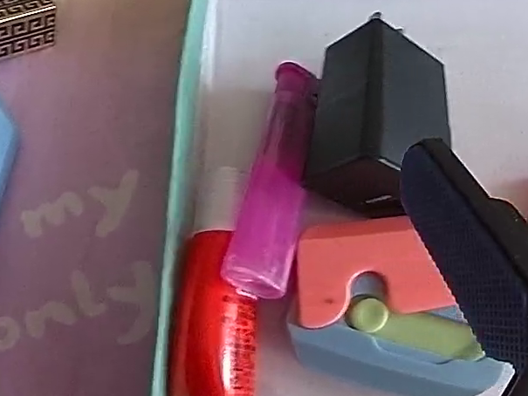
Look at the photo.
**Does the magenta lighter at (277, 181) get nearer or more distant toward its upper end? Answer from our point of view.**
more distant

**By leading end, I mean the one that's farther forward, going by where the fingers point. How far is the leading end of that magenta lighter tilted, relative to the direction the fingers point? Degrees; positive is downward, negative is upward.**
-25

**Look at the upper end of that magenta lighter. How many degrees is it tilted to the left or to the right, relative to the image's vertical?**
right by 12°

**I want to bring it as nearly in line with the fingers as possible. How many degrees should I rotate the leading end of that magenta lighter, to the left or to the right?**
turn it left by 18°

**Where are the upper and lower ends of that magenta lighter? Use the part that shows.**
(298, 63) and (251, 297)

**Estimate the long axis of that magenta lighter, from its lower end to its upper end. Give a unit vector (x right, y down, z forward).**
x=0.18, y=-0.86, z=0.48

